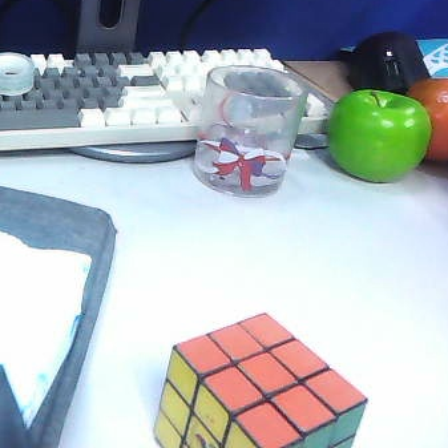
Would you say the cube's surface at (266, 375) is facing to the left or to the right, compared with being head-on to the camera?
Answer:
Right
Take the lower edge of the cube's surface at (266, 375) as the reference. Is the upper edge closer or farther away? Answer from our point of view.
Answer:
Farther away
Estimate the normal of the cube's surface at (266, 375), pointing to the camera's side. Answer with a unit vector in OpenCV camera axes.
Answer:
[0.17, -0.83, -0.53]
